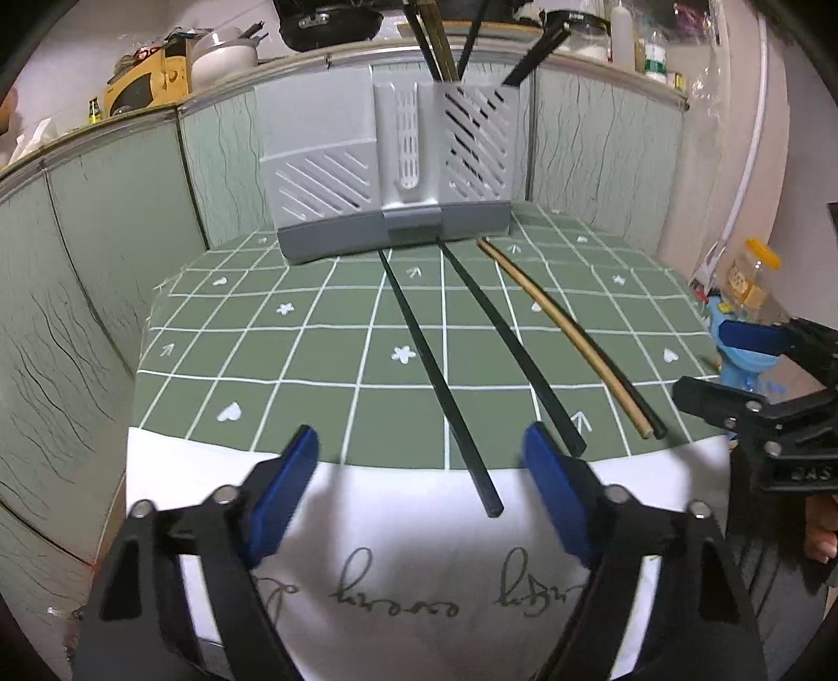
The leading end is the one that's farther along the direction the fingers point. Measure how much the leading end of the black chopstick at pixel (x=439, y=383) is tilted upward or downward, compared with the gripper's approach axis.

27° upward

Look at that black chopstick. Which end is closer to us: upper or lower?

the lower end

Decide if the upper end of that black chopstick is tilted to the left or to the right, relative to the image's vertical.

to the left

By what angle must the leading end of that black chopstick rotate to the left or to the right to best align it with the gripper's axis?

turn it 18° to the right

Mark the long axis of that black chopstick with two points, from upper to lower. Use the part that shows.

(x=379, y=250) and (x=498, y=516)

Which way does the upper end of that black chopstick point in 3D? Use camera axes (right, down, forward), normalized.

[-0.28, -0.63, 0.72]

